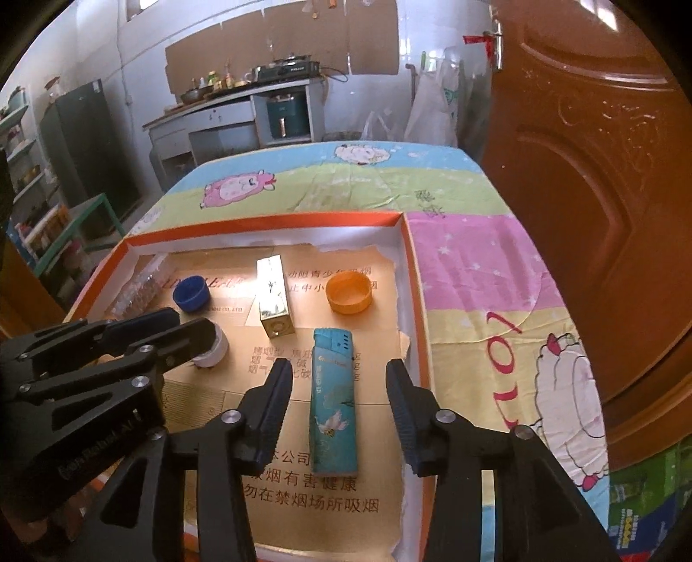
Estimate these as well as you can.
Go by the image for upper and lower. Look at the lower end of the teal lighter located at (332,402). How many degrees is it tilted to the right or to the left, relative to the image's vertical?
Left by 1°

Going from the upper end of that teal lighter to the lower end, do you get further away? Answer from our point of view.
No

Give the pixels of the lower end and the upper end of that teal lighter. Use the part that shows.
(331,476) and (334,328)

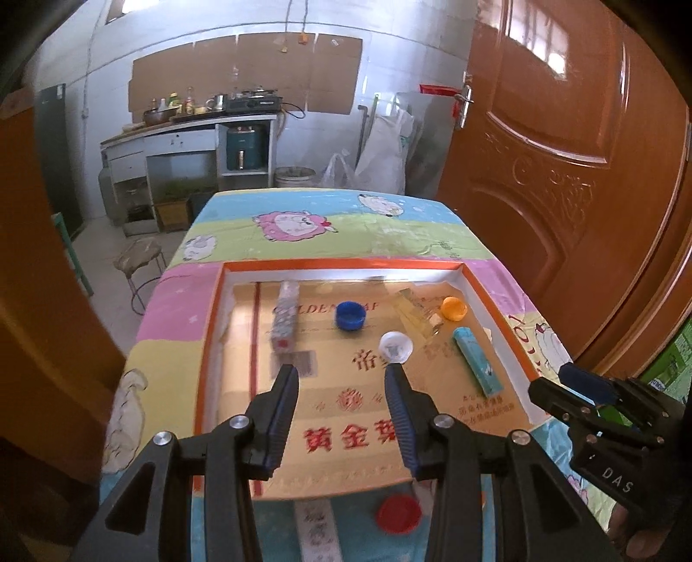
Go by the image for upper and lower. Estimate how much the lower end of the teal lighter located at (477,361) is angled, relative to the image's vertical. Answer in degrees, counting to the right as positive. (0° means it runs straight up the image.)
29

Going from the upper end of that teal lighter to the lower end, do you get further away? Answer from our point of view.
No

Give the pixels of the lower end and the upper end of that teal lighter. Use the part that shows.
(495,395) and (458,327)

